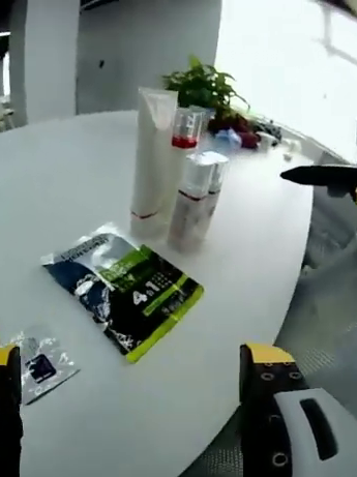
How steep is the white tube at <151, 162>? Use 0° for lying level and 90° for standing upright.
87 deg
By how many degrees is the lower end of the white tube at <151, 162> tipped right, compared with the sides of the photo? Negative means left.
-4
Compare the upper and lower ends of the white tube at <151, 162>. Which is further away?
The lower end
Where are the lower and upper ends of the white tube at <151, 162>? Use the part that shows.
<145, 237> and <156, 89>
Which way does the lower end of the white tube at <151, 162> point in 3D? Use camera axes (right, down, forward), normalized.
(-0.17, 0.77, 0.62)
